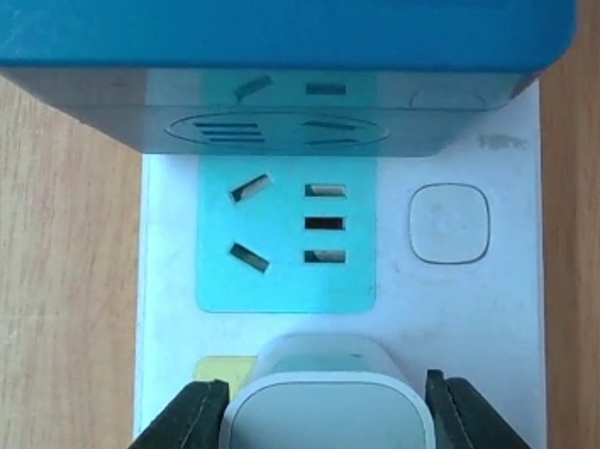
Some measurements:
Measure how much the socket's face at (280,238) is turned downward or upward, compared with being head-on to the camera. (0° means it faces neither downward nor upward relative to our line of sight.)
1 deg up
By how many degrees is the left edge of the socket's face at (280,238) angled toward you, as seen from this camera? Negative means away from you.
-3
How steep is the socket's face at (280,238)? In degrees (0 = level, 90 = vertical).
0 deg
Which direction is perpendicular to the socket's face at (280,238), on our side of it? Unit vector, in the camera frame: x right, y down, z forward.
[-0.03, -0.04, -1.00]
